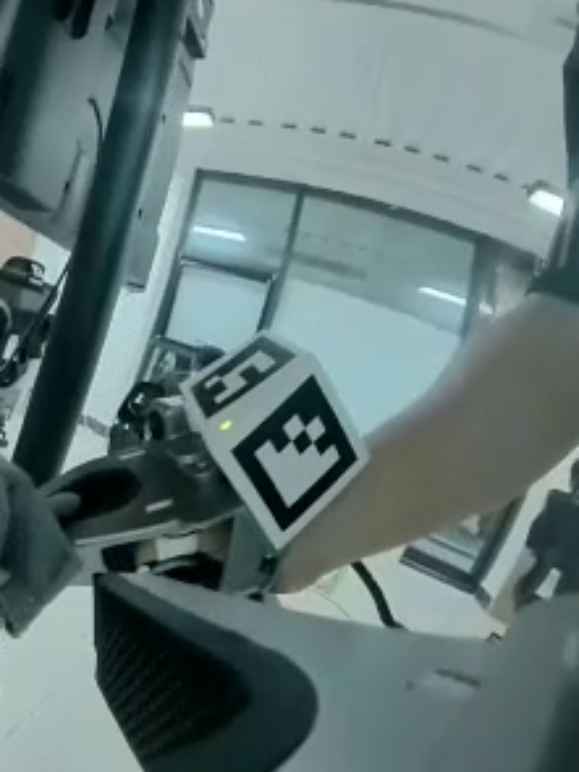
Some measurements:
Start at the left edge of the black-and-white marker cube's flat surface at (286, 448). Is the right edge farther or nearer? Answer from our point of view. farther
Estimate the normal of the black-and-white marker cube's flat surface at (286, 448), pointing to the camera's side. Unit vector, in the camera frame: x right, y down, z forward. [0.50, 0.04, -0.87]
